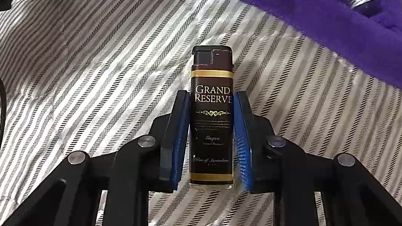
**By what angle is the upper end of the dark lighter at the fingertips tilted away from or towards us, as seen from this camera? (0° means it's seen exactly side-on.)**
away by 7°

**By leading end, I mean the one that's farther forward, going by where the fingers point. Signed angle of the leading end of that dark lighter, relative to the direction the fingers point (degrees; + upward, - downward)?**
49

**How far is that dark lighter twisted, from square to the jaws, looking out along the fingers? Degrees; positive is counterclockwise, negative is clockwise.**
1

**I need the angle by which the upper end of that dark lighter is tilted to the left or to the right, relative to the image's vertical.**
left by 1°

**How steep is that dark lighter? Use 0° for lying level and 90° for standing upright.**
2°

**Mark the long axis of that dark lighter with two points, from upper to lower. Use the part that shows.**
(210, 45) and (213, 188)

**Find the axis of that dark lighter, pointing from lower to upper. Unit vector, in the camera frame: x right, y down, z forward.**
x=0.00, y=-0.99, z=0.13

